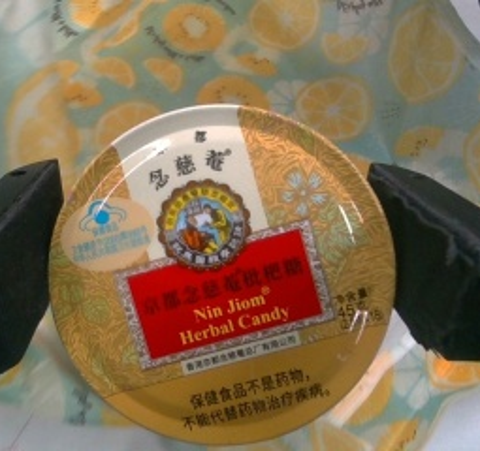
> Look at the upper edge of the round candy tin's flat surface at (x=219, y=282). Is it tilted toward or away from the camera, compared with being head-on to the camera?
toward the camera
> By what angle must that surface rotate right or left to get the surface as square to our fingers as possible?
turn it right by 3°
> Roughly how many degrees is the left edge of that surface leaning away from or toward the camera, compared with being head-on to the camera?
toward the camera by 2°
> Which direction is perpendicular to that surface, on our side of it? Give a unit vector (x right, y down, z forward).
(0.09, 0.08, -0.99)
